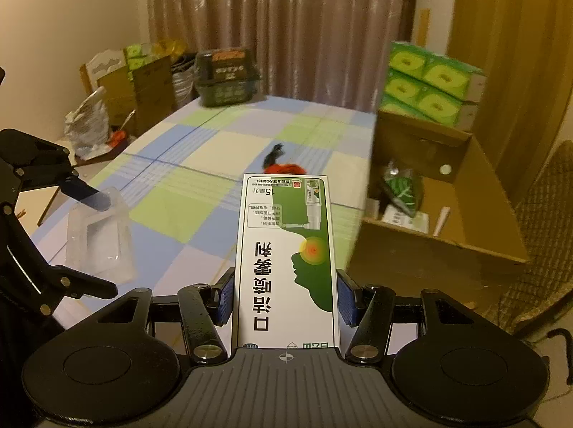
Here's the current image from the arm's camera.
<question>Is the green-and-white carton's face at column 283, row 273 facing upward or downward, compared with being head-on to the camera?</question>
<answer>up</answer>
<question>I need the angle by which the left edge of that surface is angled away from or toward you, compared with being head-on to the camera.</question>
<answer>toward by 3°</answer>
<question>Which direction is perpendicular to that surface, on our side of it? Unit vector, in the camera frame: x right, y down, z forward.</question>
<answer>(0.06, -0.48, -0.88)</answer>
